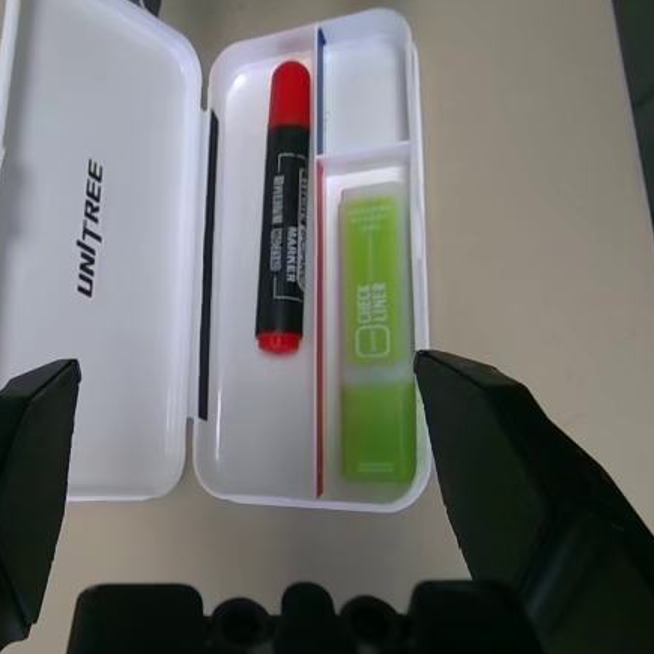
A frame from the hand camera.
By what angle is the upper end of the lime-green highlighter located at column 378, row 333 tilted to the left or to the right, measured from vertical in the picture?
to the left by 1 deg
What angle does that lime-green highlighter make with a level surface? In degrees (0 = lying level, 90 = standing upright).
1 deg
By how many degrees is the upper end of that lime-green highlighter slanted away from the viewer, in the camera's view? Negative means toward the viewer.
15
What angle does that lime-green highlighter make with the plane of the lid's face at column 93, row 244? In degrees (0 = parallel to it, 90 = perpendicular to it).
1 deg
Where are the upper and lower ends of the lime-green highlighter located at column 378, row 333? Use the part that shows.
column 375, row 183 and column 379, row 481
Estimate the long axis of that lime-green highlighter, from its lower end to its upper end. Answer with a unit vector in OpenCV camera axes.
[0.00, -0.97, 0.26]
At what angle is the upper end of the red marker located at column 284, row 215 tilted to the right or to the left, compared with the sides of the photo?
to the right by 2 deg
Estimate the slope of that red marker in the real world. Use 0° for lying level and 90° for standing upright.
1 deg
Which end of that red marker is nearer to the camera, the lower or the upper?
the lower end
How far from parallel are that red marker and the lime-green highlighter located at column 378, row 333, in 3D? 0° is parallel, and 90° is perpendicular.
1 deg
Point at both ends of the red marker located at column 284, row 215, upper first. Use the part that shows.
column 290, row 62 and column 279, row 354
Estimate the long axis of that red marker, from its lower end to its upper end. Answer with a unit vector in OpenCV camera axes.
[0.02, -0.97, 0.26]
